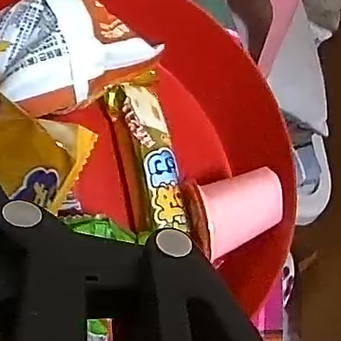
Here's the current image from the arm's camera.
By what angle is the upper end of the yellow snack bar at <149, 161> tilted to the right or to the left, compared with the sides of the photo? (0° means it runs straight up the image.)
14 deg left

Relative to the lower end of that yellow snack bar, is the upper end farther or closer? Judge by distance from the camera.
farther

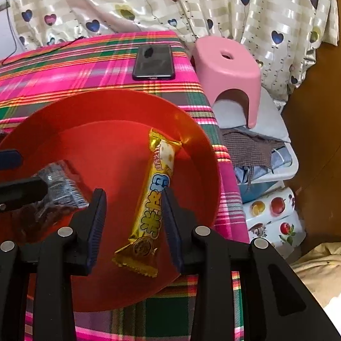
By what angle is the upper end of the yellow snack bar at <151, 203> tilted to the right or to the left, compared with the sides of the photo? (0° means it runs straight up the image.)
13 deg right

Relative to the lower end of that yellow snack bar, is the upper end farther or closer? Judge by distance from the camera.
farther

